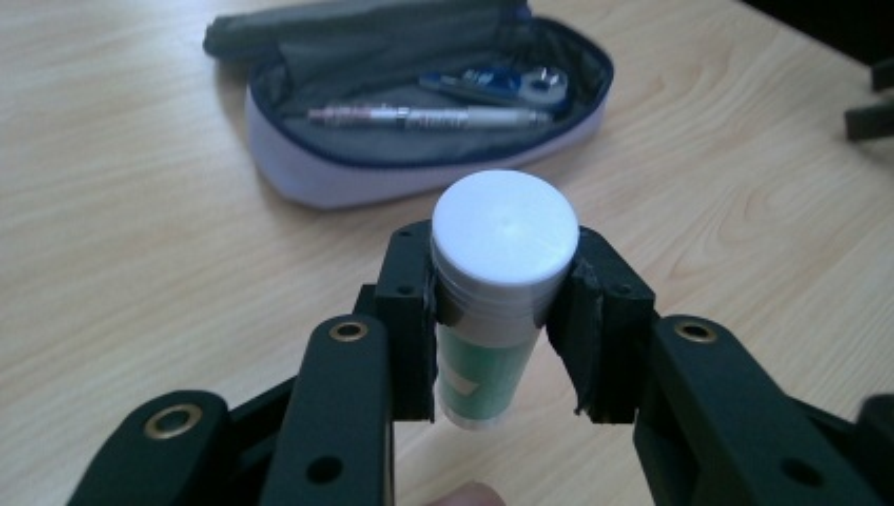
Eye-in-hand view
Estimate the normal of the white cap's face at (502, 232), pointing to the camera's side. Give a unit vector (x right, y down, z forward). x=0.03, y=-0.61, z=-0.79
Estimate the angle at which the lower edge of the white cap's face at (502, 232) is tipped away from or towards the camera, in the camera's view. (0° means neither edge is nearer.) 40 degrees towards the camera
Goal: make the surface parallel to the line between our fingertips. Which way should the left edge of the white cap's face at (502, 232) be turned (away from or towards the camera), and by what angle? turn it 2 degrees away from the camera
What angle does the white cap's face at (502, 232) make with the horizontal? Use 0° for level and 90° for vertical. 5 degrees
